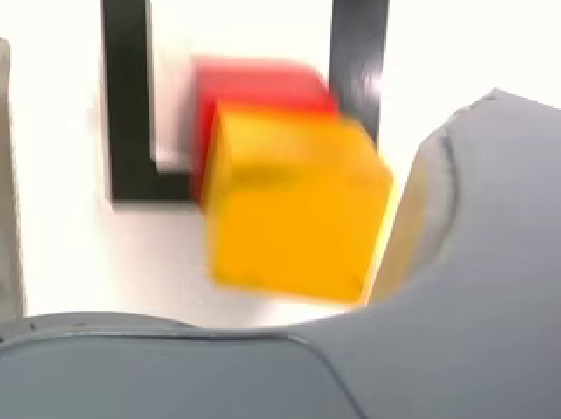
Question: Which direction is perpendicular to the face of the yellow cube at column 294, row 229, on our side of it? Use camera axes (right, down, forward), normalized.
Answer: [0.12, 0.44, -0.89]

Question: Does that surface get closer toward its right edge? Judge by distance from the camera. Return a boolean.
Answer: false

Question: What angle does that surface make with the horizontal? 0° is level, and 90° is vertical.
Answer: 1°

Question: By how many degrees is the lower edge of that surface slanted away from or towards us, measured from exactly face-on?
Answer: away from us by 28°

